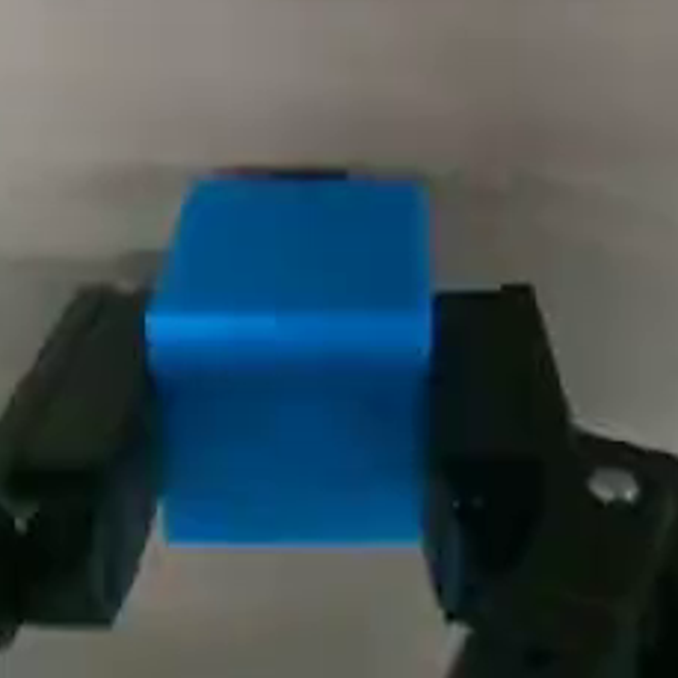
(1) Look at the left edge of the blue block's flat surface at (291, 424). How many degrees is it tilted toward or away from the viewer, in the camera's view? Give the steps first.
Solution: Normal (right, down, forward): [-0.03, 0.59, -0.81]
Result: Away by 5 deg.
